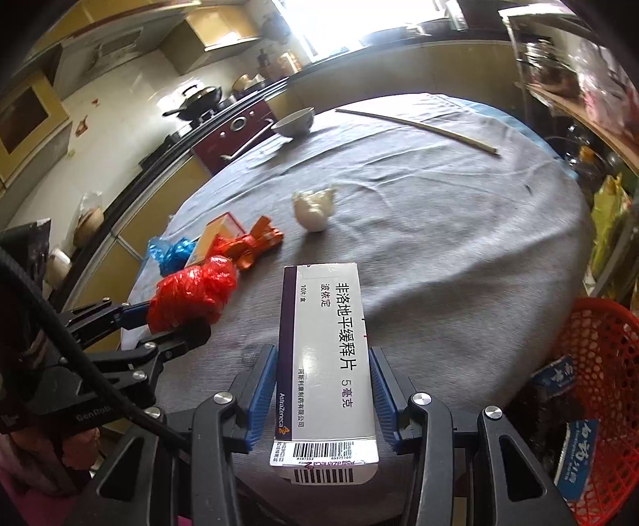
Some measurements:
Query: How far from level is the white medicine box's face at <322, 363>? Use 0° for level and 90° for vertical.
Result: 19°
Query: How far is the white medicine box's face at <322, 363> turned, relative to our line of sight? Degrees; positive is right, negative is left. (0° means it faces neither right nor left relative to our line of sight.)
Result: -6
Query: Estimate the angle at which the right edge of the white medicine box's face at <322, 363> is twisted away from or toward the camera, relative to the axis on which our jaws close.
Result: 6° toward
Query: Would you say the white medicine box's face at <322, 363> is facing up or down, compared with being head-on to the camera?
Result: up
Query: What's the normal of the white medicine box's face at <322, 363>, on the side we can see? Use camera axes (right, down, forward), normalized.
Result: x=-0.10, y=-0.68, z=-0.72
